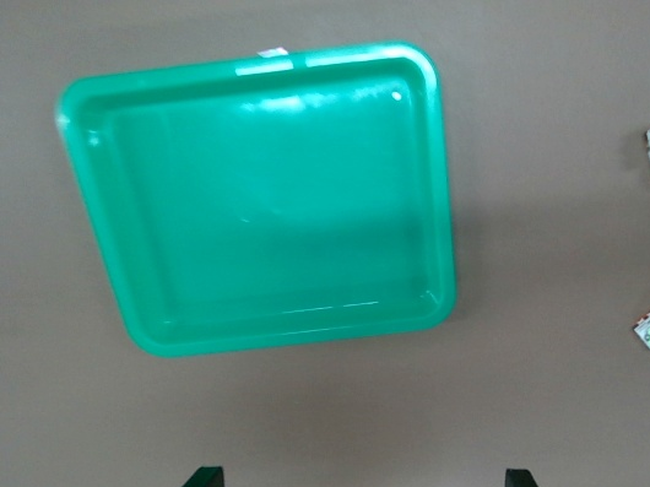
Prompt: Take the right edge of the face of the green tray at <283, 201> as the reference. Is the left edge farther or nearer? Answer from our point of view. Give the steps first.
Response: Normal (right, down, forward): x=-0.12, y=0.24, z=-0.96
Result: Farther

